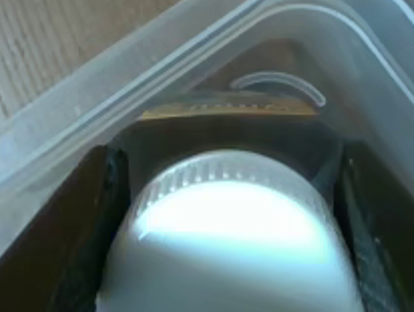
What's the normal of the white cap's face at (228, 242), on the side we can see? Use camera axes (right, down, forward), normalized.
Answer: x=-0.04, y=0.25, z=-0.97
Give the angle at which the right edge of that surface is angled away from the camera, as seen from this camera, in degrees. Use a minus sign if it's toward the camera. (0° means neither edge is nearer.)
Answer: -1
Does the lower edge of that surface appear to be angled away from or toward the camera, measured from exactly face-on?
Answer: away from the camera
